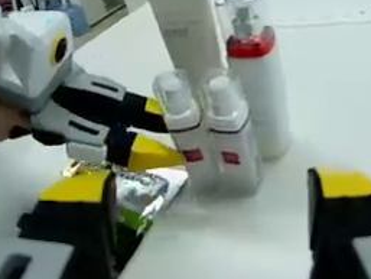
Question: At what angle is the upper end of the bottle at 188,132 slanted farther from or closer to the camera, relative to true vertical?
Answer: 3 deg farther from the camera.

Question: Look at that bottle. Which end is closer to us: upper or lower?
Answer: The upper end.

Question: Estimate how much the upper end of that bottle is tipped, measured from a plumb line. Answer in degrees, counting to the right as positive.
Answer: 1

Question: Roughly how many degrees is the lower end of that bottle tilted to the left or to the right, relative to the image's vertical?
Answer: 20 deg to the right.

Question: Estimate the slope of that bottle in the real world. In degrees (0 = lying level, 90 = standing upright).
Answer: 87 deg.

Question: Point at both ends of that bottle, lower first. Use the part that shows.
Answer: 210,192 and 167,71

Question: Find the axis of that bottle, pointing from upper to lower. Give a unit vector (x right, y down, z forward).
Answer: x=0.27, y=0.76, z=0.59

